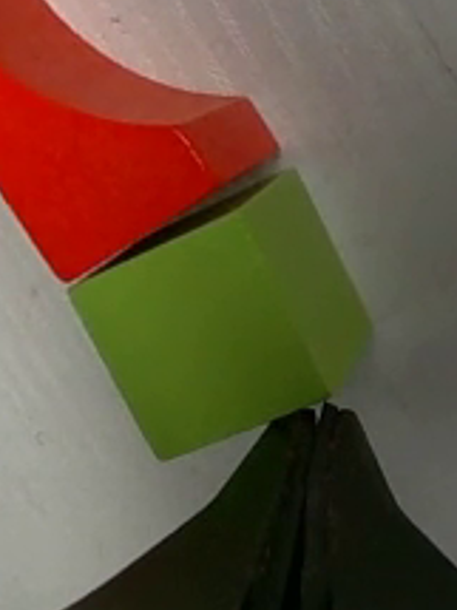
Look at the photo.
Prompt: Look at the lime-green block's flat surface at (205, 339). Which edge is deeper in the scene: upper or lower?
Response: the lower edge

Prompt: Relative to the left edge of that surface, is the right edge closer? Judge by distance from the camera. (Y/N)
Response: Y

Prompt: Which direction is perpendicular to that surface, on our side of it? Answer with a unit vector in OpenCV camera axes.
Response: (-0.26, 0.30, -0.92)

